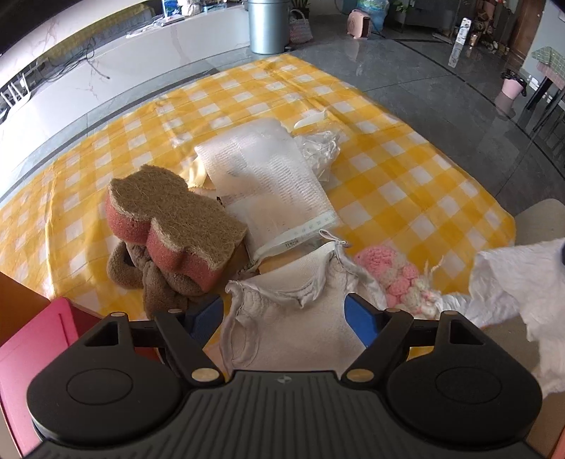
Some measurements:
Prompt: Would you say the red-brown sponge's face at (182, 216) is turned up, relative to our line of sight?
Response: yep

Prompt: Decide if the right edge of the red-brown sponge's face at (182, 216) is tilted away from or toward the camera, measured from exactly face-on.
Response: away from the camera

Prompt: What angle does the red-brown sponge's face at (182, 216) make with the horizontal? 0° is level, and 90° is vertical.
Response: 34 deg

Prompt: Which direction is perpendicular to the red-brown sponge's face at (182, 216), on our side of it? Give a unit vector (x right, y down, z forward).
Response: (0.47, -0.69, -0.55)

